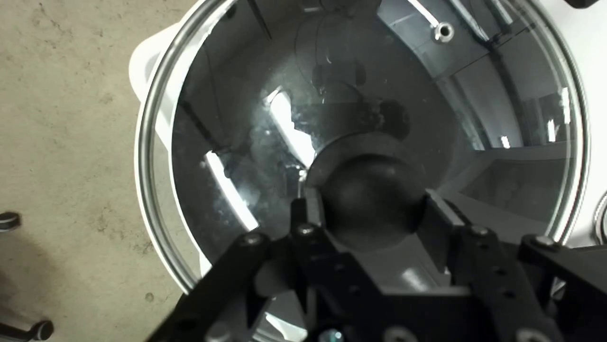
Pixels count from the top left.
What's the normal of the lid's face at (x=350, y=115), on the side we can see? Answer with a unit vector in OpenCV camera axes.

(-0.05, 0.16, -0.99)

